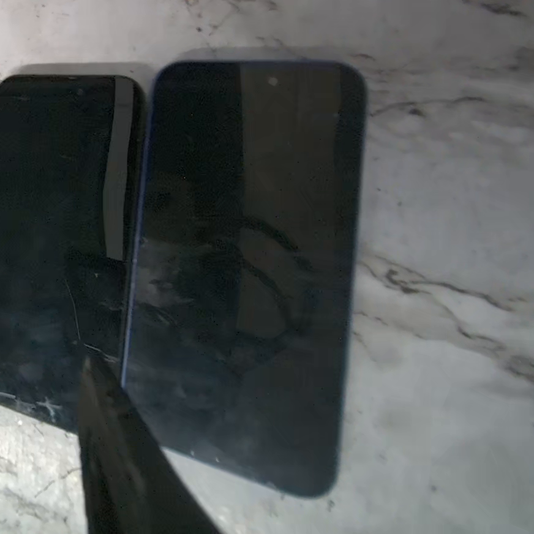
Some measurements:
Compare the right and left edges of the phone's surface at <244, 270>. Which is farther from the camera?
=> right
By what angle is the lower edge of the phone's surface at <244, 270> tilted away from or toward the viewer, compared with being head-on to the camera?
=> away by 7 degrees
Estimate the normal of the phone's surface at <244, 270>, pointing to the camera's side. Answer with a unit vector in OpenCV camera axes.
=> [0.19, 0.10, -0.98]
